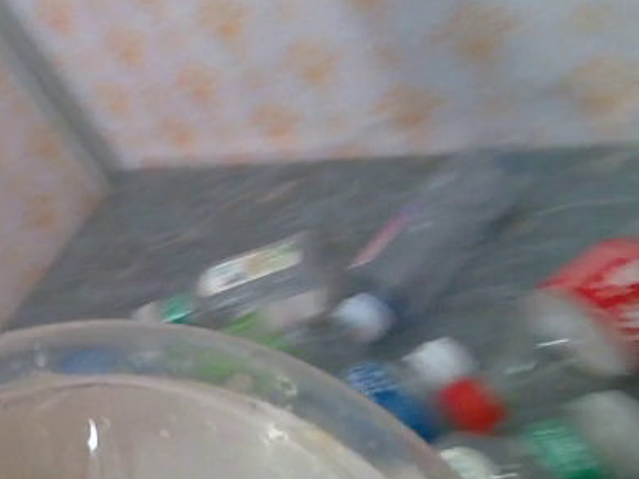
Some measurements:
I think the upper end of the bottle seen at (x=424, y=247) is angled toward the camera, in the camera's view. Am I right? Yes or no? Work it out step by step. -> Ends: upper (x=502, y=151); lower (x=353, y=335)
Axis, lower to upper (right, down, forward): x=0.57, y=-0.68, z=0.45
Result: No
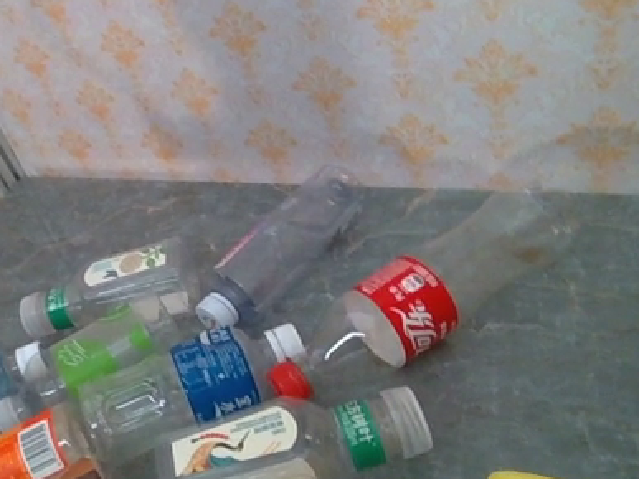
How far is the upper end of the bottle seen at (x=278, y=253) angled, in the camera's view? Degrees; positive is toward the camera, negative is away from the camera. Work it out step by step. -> Ends: upper (x=352, y=175); lower (x=206, y=327)
Axis, lower to upper (right, down, forward): x=0.54, y=-0.60, z=0.59
Result: -34
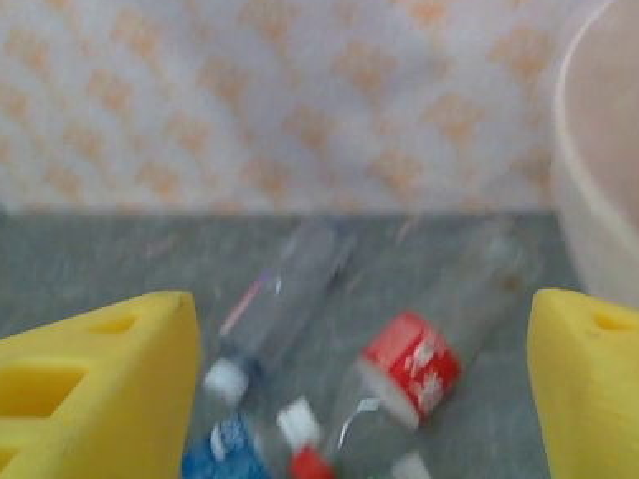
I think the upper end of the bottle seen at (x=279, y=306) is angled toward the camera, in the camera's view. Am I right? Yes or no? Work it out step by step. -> Ends: upper (x=336, y=220); lower (x=216, y=401)
Axis, lower to upper (right, down, forward): x=0.48, y=-0.70, z=0.53
Result: No
